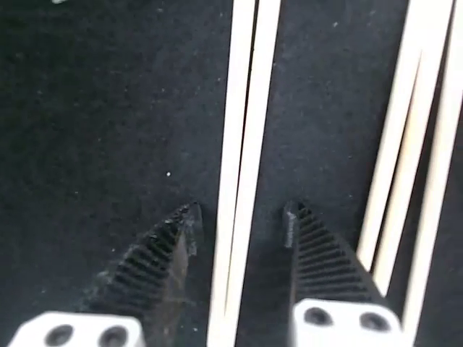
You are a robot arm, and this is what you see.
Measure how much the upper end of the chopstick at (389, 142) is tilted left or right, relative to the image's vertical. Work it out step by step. Ends: upper (419, 0); lower (362, 269)
Result: right by 12°
